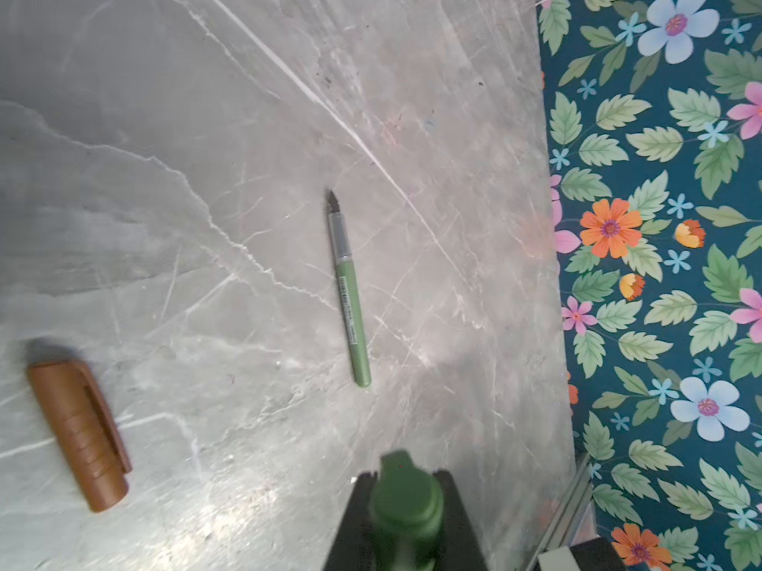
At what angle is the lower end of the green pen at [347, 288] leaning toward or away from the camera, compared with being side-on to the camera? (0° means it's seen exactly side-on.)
6° away from the camera
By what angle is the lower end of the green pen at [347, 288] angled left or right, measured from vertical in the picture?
9° right
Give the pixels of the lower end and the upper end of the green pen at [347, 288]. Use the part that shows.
[364, 387] and [331, 189]
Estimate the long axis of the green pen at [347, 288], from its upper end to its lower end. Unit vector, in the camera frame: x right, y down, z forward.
(0.17, 0.98, 0.10)
